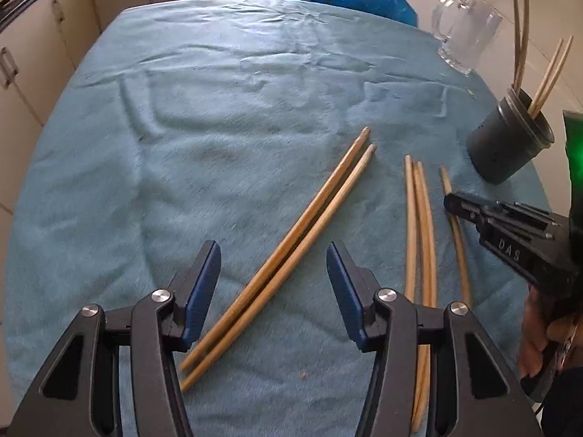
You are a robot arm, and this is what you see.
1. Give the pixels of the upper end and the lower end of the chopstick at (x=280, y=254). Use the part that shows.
(x=369, y=127) and (x=182, y=370)
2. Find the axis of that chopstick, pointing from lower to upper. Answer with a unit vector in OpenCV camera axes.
(0.56, -0.73, 0.39)
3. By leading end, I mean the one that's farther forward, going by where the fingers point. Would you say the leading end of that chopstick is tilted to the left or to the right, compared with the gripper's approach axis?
To the right.
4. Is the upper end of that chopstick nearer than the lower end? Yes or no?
No.
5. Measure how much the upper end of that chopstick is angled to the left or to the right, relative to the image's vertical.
To the right by 38°.
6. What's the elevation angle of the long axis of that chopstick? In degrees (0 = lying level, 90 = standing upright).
0°.
